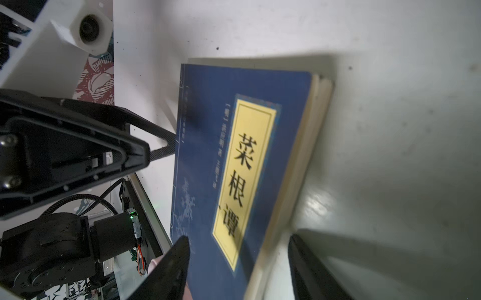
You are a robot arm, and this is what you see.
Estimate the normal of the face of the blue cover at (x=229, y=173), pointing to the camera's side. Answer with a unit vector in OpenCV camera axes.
x=-0.72, y=0.09, z=-0.69

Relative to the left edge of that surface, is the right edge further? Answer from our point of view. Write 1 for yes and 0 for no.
0

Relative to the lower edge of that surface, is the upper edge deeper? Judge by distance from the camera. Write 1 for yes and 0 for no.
0

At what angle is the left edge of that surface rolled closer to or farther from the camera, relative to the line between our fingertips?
Farther from the camera by 47°

